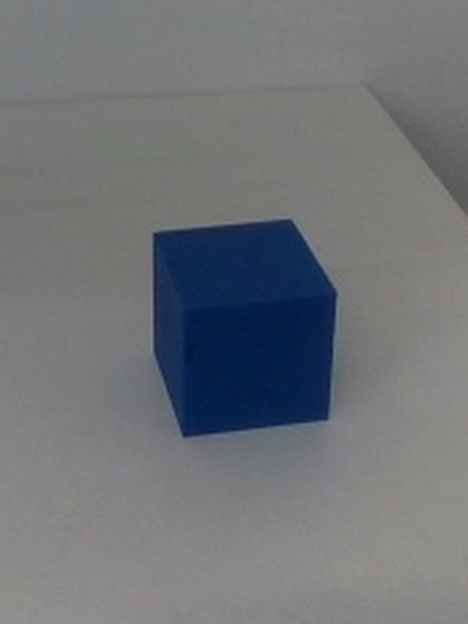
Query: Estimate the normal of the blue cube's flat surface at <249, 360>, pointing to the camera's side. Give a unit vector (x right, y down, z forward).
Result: x=0.23, y=0.55, z=-0.80
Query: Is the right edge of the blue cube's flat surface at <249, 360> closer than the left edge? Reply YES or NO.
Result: NO
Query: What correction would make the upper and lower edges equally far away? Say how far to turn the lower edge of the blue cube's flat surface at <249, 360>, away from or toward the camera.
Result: Turn it 37° toward the camera.
